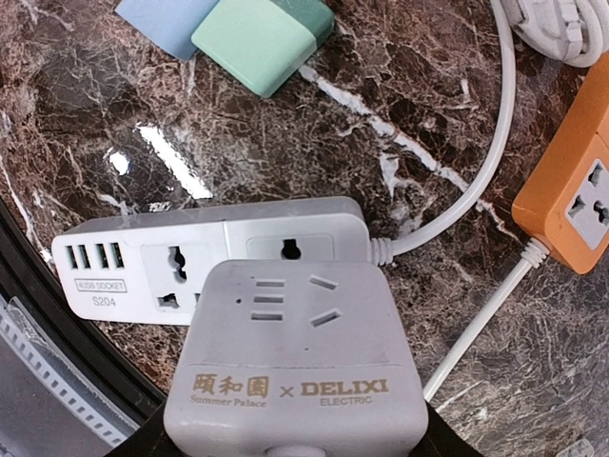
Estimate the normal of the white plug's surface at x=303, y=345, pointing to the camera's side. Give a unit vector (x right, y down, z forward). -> [0.02, -0.87, -0.50]
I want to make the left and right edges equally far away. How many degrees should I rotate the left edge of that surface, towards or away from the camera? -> turn it 1 degree away from the camera
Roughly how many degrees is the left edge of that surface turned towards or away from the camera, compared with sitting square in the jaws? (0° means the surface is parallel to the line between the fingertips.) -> 1 degree towards the camera
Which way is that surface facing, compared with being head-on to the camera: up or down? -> up
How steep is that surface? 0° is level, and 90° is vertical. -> 77 degrees
